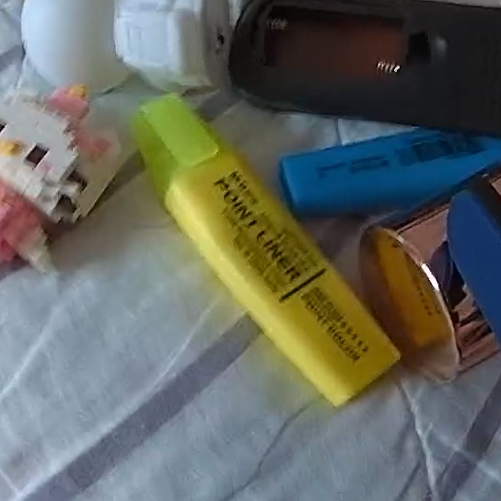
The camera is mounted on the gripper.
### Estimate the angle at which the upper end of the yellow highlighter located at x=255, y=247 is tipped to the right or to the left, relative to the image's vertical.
37 deg left.

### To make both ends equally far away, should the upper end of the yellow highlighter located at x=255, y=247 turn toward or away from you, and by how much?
Turn it 17 deg toward me.

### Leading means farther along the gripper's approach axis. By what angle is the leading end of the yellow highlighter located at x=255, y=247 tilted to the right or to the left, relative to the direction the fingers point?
36 deg left.

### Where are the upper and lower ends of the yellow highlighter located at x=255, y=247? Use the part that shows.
x=149, y=101 and x=366, y=387

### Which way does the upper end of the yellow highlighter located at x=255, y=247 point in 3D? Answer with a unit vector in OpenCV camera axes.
x=-0.57, y=-0.78, z=0.27

